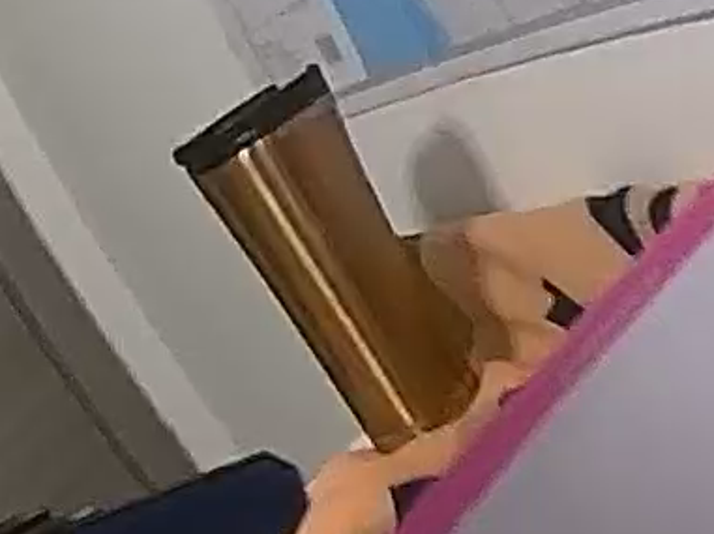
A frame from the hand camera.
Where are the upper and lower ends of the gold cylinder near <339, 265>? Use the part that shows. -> <242, 102> and <443, 426>
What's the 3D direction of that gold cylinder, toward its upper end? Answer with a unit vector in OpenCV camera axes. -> [-0.52, -0.80, -0.29]
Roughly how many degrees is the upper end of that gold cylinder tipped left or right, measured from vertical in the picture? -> 32 degrees left
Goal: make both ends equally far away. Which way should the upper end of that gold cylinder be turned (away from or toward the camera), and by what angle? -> turn it 17 degrees away from the camera
